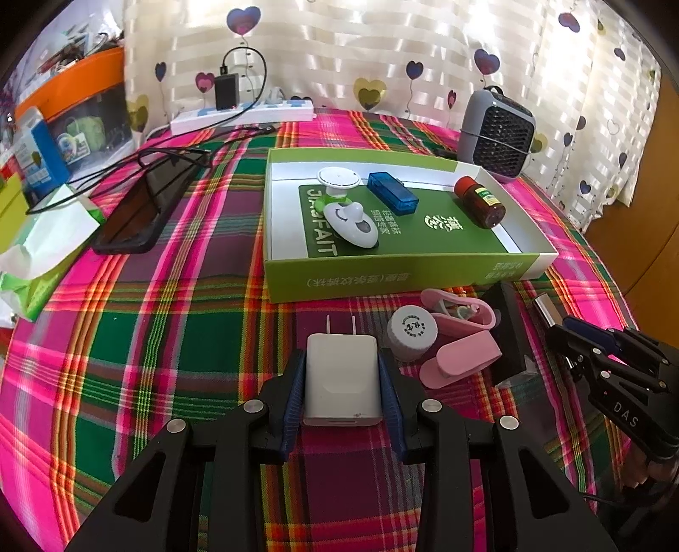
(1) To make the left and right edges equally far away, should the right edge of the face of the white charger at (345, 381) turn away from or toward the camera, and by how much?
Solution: Turn it toward the camera by 4 degrees
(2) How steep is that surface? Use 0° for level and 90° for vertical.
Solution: 5 degrees
